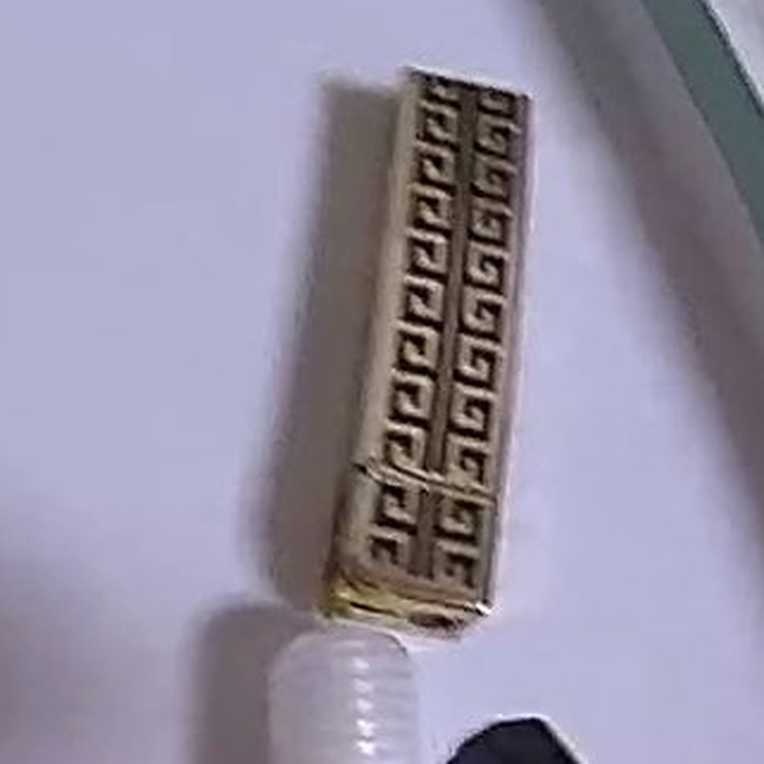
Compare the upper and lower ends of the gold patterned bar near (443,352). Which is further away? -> upper
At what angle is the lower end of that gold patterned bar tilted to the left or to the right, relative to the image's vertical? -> 6 degrees left
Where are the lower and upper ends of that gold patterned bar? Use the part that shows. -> (407,632) and (464,72)
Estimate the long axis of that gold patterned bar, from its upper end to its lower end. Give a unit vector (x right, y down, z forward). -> x=-0.11, y=0.90, z=-0.42
